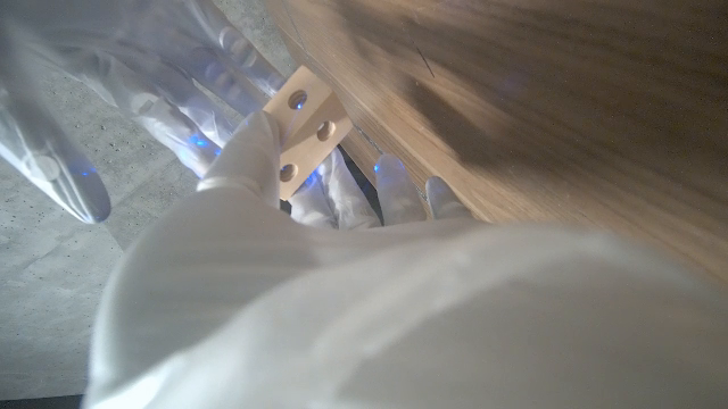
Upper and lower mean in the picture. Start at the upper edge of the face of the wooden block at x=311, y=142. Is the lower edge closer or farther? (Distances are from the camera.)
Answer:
Farther
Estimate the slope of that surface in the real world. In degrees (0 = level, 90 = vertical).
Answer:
83 degrees
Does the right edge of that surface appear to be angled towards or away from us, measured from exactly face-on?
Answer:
Away
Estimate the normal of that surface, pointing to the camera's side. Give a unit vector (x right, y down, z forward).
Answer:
x=0.55, y=0.50, z=-0.67
